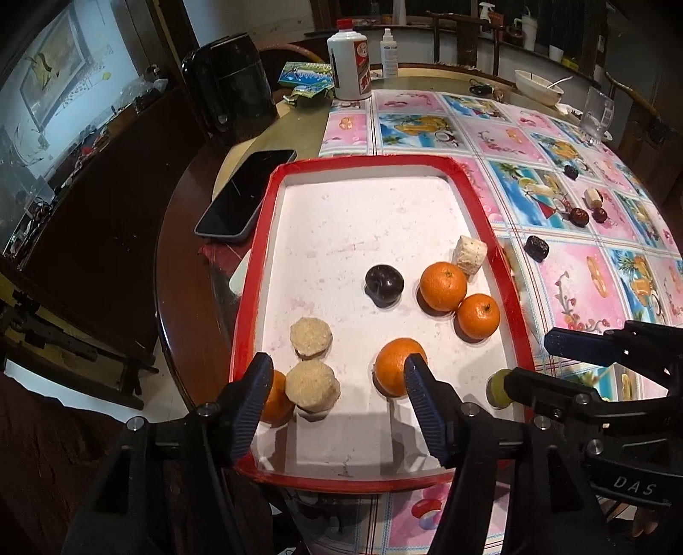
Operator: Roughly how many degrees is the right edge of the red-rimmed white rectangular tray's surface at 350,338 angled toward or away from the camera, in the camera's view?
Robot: toward by 4°
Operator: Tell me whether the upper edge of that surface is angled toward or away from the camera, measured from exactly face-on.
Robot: away
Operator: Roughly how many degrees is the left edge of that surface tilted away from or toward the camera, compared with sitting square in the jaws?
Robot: away by 7°
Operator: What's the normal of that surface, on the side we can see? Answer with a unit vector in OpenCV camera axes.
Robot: [-0.10, -0.52, -0.85]
